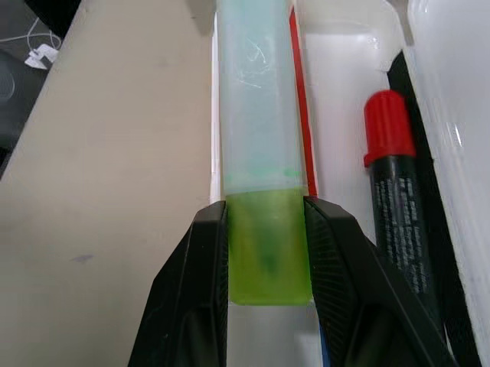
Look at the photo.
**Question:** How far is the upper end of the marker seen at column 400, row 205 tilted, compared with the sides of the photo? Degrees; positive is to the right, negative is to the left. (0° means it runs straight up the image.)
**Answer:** -11

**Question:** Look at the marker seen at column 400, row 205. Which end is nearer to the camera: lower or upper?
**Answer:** the lower end

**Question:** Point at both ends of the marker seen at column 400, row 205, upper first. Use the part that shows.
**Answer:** column 377, row 92 and column 423, row 329

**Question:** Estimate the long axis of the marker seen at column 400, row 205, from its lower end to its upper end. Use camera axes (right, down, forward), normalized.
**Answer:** x=-0.04, y=-0.95, z=0.30

